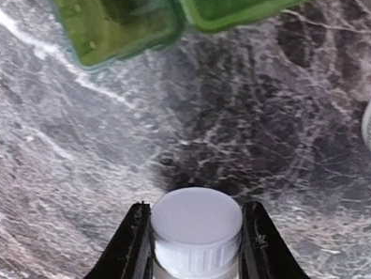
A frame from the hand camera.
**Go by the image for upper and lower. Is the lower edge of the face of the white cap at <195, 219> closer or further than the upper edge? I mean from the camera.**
closer

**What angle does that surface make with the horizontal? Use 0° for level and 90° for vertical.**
89 degrees

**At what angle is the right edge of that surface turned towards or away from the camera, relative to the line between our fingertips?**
0 degrees

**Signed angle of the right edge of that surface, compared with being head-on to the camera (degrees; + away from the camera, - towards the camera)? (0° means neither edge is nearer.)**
-1

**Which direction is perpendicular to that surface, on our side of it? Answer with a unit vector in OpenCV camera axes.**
x=-0.02, y=-0.86, z=-0.51

